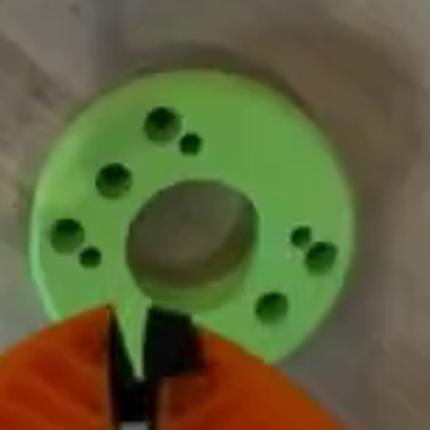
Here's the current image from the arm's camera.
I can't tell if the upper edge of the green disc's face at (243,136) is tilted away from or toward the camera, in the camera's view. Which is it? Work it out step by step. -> Normal (right, down, forward): x=0.16, y=0.27, z=-0.95
Result: Toward the camera.
